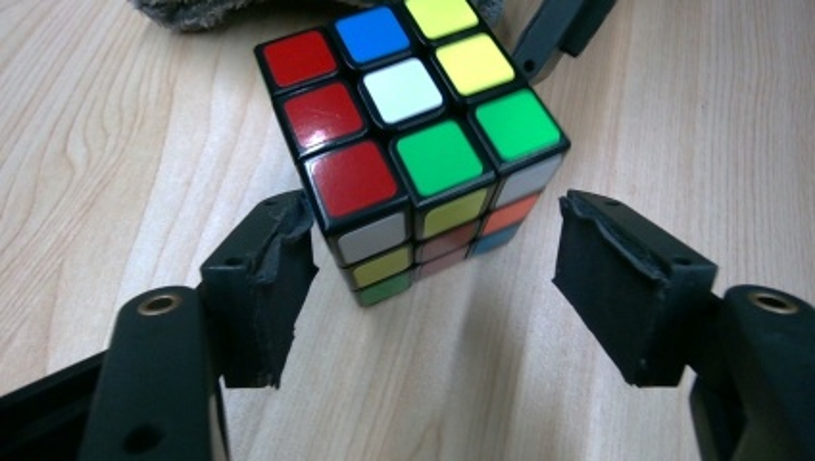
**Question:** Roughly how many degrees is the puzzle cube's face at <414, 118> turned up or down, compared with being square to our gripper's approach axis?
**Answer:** Up by 39°

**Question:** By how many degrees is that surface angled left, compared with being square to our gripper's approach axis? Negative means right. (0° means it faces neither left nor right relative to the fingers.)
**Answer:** 0

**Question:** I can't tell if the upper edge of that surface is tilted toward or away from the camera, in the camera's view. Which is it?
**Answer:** Away from the camera

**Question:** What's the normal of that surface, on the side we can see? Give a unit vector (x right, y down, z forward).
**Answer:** [0.00, -0.37, -0.93]

